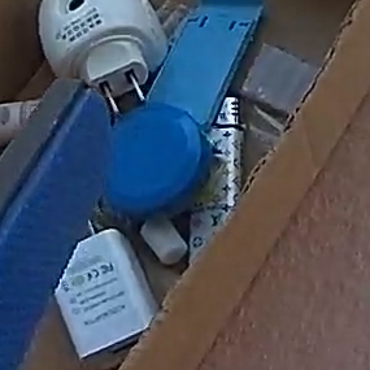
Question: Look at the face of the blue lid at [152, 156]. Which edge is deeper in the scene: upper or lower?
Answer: the upper edge

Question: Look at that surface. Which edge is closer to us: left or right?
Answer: the right edge

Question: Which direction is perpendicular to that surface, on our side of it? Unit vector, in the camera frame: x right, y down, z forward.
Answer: x=-0.37, y=-0.42, z=-0.83

